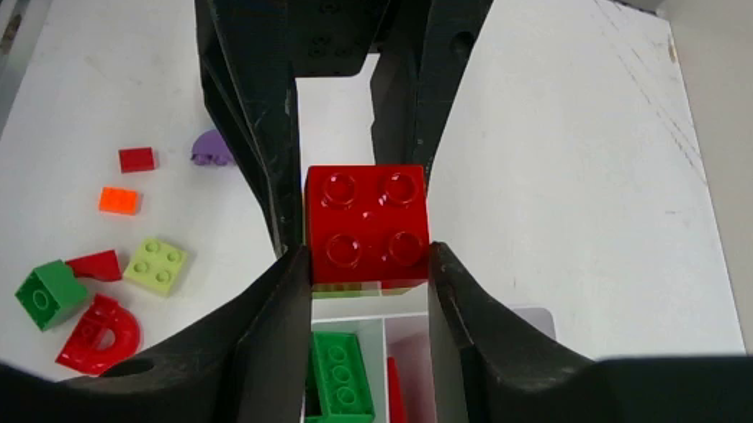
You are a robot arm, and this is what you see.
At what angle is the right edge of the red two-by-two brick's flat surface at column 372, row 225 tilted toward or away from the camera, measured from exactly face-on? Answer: Away by 8 degrees.
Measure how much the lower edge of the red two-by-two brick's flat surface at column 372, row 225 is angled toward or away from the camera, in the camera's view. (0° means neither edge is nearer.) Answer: Toward by 14 degrees.
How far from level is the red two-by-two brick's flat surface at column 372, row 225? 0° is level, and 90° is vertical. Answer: 12 degrees.
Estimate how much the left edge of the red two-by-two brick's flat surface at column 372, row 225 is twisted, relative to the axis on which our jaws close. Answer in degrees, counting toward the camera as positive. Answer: 10
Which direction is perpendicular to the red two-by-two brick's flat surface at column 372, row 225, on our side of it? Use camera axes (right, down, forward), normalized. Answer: (0.14, -0.26, -0.95)
